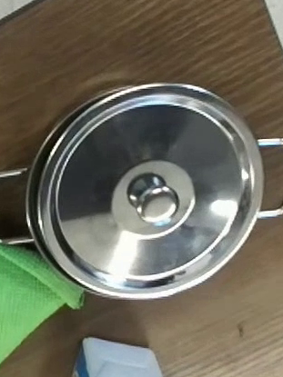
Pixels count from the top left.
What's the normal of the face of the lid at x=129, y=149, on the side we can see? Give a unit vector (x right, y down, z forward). [0.21, 0.28, -0.94]
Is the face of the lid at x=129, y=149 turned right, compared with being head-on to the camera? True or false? True.
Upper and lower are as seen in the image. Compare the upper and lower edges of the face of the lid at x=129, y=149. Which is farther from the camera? Lower.
